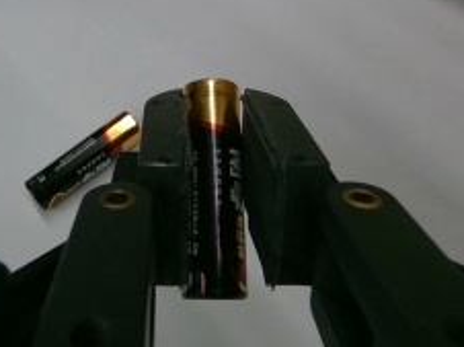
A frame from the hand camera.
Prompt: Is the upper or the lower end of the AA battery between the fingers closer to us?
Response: lower

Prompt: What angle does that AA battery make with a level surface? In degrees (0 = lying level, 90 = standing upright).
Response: 0°

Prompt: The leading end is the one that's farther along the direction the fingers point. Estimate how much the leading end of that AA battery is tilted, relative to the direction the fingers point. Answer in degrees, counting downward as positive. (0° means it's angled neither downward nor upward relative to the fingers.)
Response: -41

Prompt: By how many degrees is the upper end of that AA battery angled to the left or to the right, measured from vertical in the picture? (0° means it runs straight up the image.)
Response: 0°

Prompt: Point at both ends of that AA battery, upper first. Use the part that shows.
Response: (214, 78) and (215, 297)

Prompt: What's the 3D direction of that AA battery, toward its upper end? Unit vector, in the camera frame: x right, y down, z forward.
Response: [-0.02, -0.93, 0.38]

